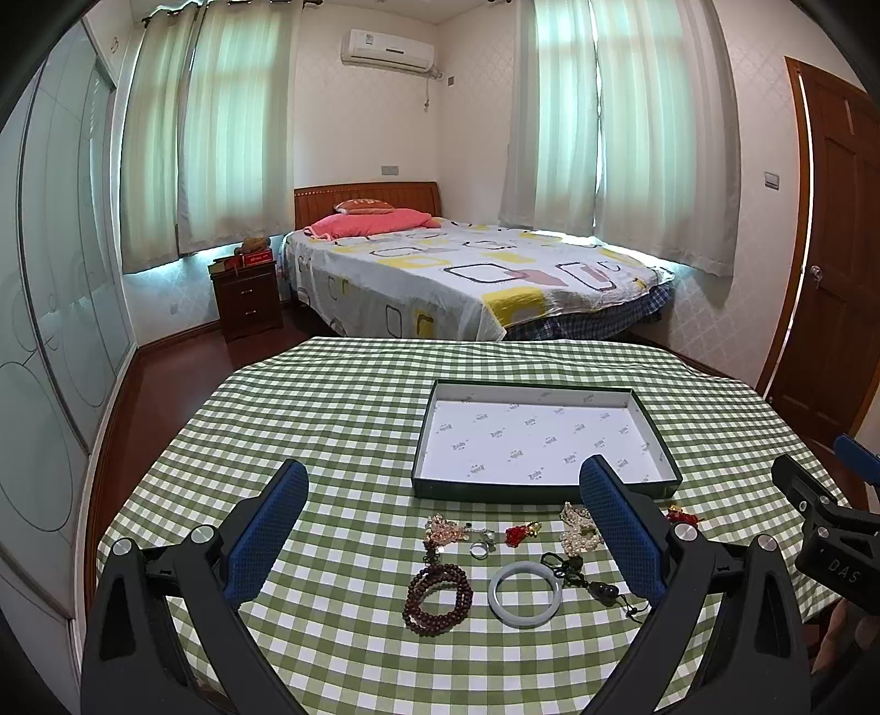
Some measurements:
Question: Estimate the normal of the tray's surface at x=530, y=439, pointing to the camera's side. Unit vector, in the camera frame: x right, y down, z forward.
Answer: [0.00, -0.89, -0.46]

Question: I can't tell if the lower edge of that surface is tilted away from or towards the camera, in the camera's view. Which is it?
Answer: Towards the camera.

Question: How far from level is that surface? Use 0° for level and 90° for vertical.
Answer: 0 deg.

